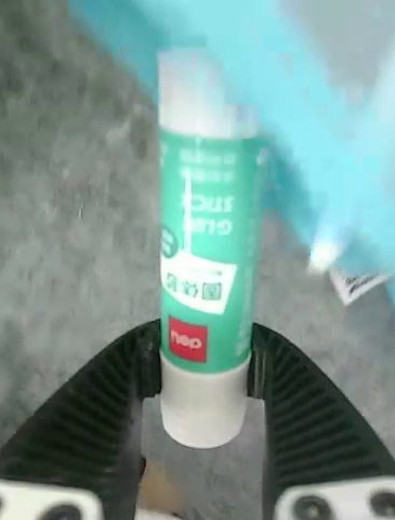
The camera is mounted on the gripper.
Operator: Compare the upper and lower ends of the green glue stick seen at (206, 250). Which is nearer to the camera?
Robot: upper
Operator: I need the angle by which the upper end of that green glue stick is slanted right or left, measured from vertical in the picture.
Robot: 0 deg
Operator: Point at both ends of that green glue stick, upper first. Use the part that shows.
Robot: (205, 48) and (207, 448)
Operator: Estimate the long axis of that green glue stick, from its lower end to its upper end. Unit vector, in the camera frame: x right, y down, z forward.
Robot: (-0.01, -0.90, -0.43)
